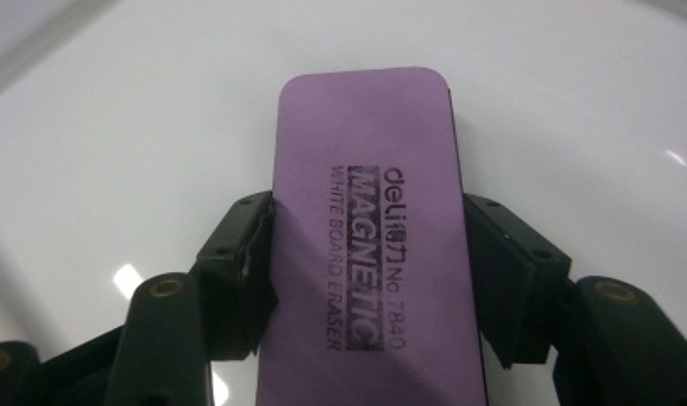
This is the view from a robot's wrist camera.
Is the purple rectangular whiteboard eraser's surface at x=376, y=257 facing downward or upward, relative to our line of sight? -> Upward.
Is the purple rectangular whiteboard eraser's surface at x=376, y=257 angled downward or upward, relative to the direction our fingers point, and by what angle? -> 35° upward.
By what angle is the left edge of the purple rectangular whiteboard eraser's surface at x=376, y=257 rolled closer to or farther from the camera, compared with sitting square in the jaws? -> 7° farther from the camera.
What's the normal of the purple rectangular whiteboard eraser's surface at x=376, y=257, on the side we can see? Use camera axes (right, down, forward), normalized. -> x=-0.07, y=-0.29, z=-0.95
